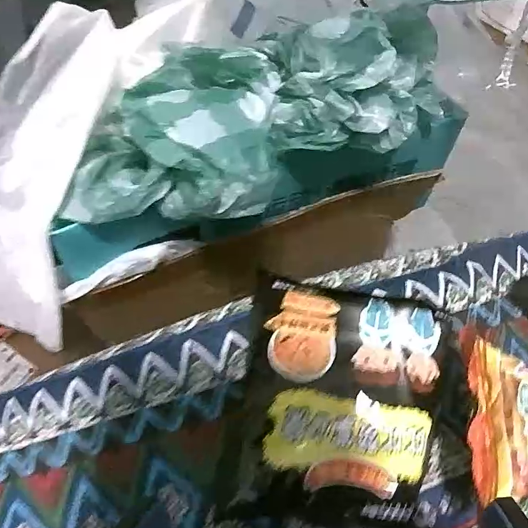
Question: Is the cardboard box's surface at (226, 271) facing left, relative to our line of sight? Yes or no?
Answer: no

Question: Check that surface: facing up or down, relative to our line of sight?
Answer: down

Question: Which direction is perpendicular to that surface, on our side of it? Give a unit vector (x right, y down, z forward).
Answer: [0.43, 0.69, -0.58]

